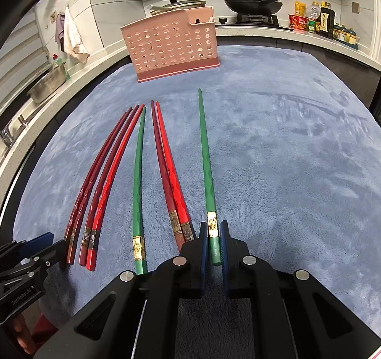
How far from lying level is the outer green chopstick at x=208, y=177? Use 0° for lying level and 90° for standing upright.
1°
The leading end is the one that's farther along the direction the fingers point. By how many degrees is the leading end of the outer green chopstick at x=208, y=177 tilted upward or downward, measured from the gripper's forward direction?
42° up
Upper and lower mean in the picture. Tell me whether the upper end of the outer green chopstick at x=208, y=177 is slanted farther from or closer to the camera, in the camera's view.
farther
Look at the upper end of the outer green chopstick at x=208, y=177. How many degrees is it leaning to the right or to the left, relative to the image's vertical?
6° left
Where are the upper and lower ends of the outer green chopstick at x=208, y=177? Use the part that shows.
x=200, y=88 and x=217, y=265
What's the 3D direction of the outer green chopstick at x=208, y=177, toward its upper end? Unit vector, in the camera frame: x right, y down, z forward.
x=-0.02, y=-0.81, z=0.58
